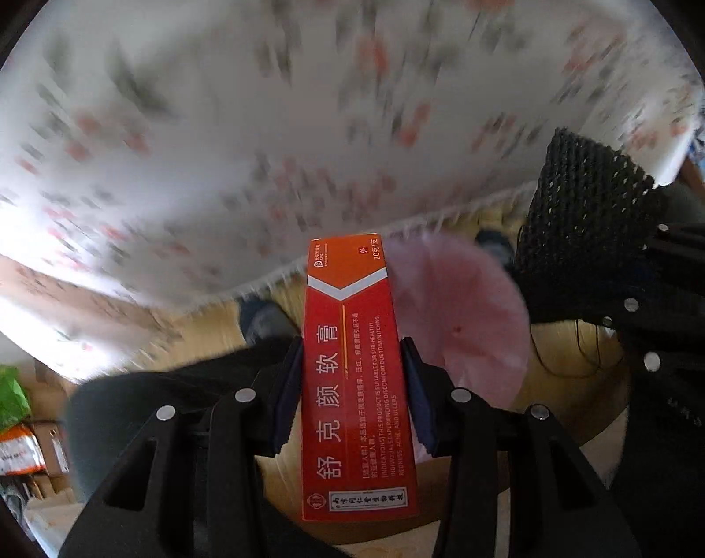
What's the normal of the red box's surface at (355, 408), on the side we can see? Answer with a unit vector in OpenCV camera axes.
[-0.09, -0.66, -0.75]
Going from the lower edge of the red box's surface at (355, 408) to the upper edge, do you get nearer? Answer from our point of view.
no
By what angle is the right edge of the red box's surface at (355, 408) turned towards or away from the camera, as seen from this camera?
towards the camera by 5°
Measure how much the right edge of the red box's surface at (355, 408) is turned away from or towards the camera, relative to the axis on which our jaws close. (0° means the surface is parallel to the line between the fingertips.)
towards the camera by 7°
